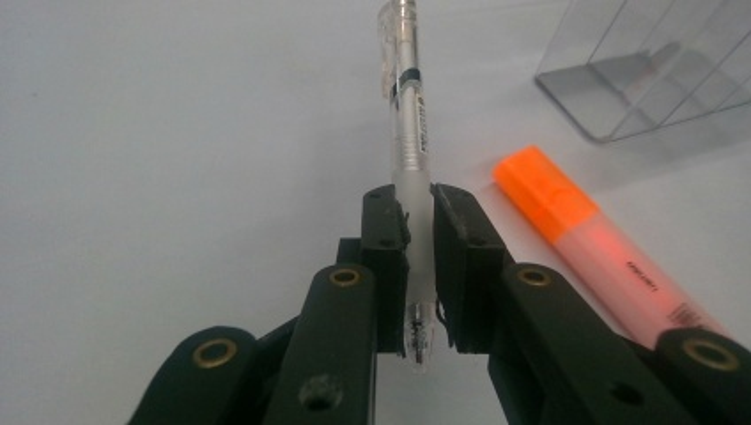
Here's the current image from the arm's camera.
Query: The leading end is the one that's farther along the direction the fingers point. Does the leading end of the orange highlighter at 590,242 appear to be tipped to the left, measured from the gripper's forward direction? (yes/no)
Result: yes
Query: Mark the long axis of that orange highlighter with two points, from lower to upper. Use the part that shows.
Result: 695,350 and 507,156
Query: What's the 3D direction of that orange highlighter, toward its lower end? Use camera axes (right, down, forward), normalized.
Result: [0.51, 0.74, -0.43]
